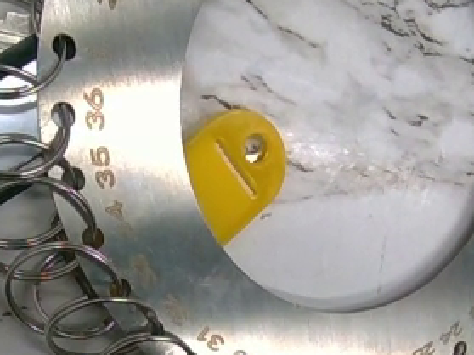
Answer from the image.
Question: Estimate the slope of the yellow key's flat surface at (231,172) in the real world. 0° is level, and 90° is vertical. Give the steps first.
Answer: Normal (right, down, forward): x=0.42, y=0.00, z=-0.91
Up: x=0.38, y=0.01, z=-0.93
Result: 3°

